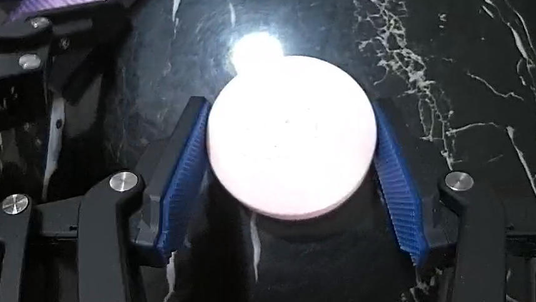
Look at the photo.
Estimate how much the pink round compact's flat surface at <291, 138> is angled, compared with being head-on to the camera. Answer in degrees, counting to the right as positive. -5
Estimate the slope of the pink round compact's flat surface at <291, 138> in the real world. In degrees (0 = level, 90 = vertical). 2 degrees
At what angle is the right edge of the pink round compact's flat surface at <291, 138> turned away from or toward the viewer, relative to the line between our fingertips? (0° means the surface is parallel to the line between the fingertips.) toward by 5 degrees
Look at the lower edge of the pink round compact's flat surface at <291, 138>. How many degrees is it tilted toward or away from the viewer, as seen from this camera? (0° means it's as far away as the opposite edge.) toward by 16 degrees
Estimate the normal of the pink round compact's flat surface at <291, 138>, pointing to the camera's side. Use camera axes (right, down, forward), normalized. (-0.14, -0.25, -0.96)
